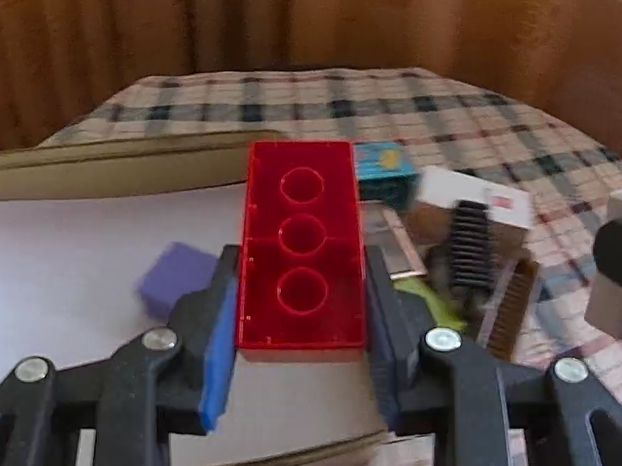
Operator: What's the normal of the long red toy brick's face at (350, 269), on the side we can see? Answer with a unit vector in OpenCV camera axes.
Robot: (-0.01, -0.44, -0.90)
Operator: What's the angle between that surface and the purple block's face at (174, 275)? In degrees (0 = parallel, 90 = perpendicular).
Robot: 18°
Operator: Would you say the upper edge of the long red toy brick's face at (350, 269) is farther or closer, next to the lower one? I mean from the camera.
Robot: farther
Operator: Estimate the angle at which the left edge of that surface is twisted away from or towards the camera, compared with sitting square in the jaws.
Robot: away from the camera by 3°
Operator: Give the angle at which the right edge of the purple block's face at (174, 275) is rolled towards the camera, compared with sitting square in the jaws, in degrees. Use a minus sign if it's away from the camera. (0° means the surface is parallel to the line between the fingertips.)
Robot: -1
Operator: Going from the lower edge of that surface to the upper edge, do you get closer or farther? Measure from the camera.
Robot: farther
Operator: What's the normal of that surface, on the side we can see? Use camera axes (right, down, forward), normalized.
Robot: (0.04, -0.69, -0.72)
